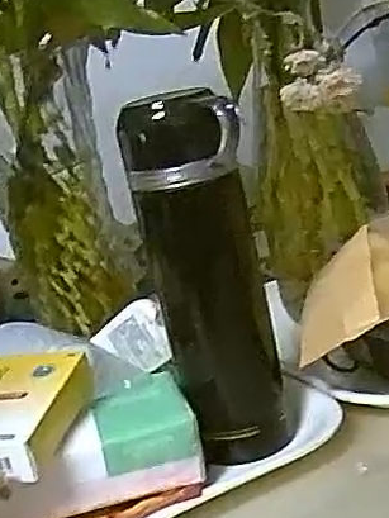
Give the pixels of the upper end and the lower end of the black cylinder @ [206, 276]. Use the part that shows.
[160, 94] and [251, 461]
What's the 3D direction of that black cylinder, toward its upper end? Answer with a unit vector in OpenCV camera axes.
[-0.23, -0.94, -0.24]
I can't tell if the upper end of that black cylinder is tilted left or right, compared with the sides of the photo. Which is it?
Left.
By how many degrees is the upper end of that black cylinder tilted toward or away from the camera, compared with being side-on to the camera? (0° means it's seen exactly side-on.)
Toward by 16 deg.
